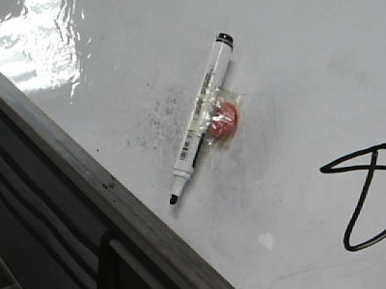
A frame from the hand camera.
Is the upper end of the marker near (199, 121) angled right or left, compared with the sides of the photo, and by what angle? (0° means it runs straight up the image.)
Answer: 18 degrees right
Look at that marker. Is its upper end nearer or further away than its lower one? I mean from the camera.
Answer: Further away
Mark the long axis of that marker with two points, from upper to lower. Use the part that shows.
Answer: (227, 34) and (172, 204)
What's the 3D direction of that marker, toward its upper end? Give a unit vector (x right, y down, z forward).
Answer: [0.31, -0.92, 0.25]
